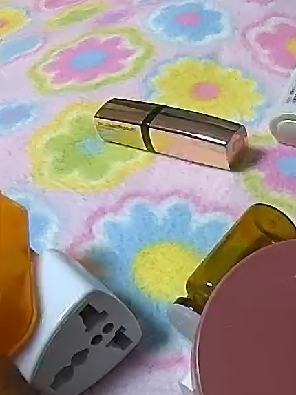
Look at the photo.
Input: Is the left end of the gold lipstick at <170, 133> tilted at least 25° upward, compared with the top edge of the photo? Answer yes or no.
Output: No.
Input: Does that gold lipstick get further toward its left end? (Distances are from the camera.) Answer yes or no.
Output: Yes.
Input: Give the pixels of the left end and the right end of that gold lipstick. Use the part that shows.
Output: <94, 115> and <245, 156>
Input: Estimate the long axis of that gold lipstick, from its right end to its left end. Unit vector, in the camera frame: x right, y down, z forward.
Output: (-0.81, -0.30, 0.50)
